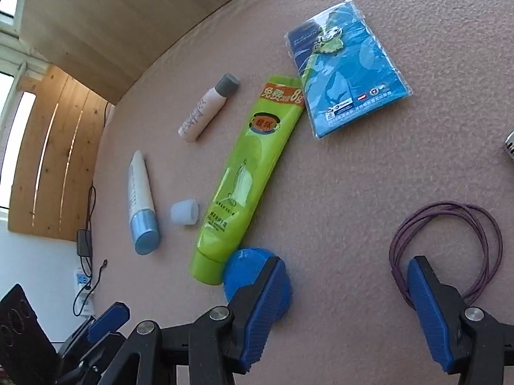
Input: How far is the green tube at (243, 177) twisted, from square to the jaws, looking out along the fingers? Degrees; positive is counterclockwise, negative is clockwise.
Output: -25
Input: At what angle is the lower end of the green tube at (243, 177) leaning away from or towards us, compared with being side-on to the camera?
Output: 0 degrees.
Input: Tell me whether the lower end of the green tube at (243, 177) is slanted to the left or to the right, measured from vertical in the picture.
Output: Left.
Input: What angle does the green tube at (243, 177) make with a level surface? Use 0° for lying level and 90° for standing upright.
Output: 7 degrees.
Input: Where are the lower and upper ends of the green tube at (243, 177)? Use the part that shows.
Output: (203, 282) and (295, 77)
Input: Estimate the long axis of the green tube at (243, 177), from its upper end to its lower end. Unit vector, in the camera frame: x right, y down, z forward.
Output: x=-0.41, y=0.91, z=0.02
